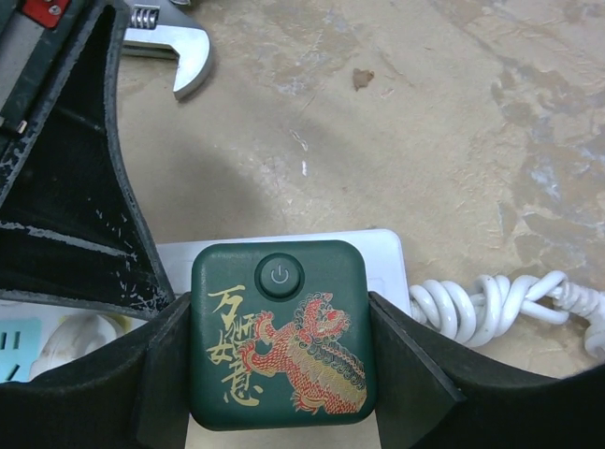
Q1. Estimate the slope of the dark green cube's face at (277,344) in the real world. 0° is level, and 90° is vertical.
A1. 3°

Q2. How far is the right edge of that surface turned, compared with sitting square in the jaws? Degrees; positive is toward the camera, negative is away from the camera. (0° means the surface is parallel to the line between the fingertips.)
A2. 0

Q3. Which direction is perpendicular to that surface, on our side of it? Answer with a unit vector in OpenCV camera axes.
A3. x=0.04, y=-0.36, z=-0.93

